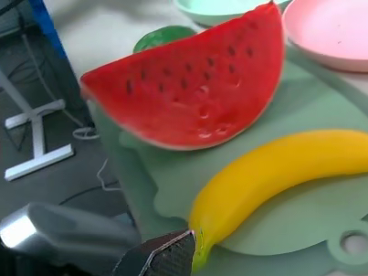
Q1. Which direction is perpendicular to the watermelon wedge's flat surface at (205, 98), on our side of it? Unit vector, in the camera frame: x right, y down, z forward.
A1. x=0.22, y=0.08, z=-0.97

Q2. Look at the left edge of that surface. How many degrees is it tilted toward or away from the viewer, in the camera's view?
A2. 16 deg toward

